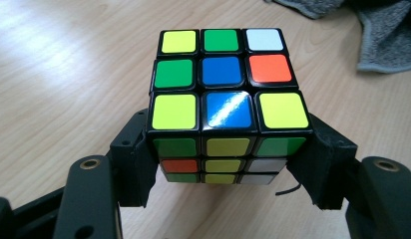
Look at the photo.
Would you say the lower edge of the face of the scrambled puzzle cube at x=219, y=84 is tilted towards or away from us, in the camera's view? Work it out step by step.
Normal (right, down, forward): x=-0.01, y=-0.50, z=-0.87
Result: Towards us
